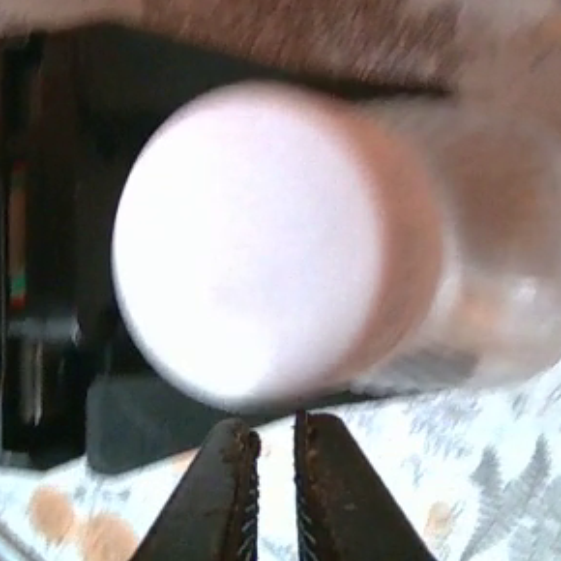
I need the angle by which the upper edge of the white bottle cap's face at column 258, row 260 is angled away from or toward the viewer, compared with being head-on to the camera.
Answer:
1 degree toward the viewer
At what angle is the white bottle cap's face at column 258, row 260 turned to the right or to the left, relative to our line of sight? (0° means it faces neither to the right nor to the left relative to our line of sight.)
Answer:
23 degrees to the left
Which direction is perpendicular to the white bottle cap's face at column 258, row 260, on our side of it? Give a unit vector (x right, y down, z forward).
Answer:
(-0.36, 0.04, -0.93)
